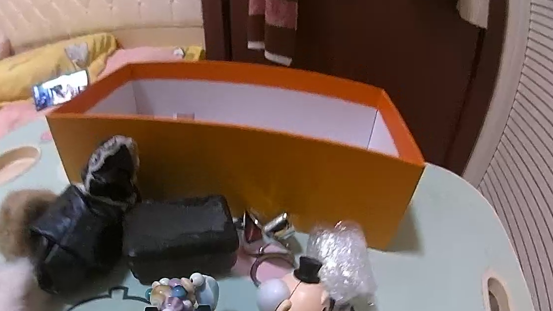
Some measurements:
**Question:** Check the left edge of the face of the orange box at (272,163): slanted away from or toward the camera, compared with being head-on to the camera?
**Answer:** Away from the camera.

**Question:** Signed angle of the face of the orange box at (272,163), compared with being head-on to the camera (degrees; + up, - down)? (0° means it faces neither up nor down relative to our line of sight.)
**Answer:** -33

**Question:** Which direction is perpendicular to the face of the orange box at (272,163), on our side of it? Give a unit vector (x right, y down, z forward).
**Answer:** x=-0.11, y=0.52, z=-0.85

